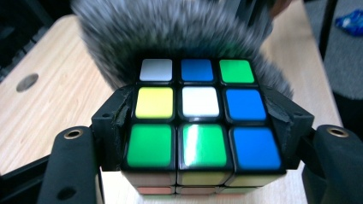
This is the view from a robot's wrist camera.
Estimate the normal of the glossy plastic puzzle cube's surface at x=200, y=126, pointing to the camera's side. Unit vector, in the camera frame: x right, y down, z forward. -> x=0.00, y=-0.59, z=-0.81
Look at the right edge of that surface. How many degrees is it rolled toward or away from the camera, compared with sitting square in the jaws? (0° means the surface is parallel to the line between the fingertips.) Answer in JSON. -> {"direction": "none", "degrees": 0}
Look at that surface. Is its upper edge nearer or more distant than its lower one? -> more distant
